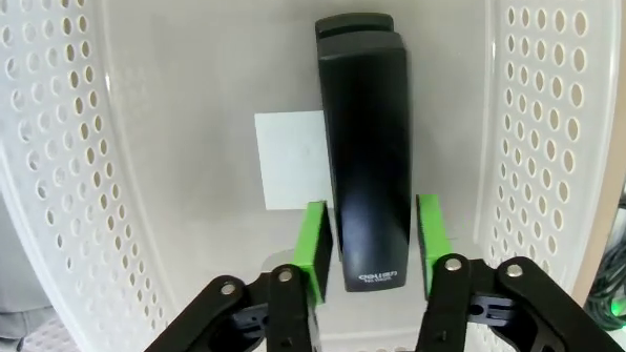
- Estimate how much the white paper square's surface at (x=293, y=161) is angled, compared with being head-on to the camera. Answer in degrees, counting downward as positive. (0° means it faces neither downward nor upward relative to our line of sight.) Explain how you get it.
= Normal (right, down, forward): x=-0.03, y=0.42, z=-0.91
Result: 23
